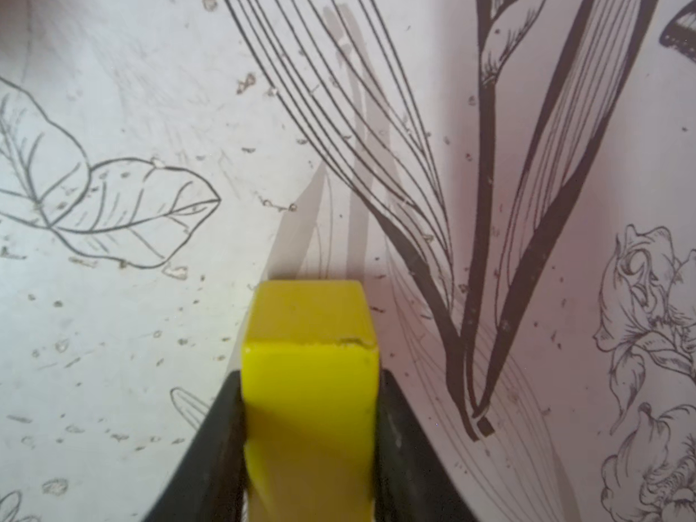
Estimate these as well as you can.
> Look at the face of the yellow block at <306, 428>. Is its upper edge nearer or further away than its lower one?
nearer
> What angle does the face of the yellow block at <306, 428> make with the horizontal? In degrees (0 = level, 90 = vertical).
10°
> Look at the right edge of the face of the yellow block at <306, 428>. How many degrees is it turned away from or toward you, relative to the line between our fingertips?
3° away
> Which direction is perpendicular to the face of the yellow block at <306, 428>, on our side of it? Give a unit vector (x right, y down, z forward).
x=0.14, y=0.35, z=-0.93
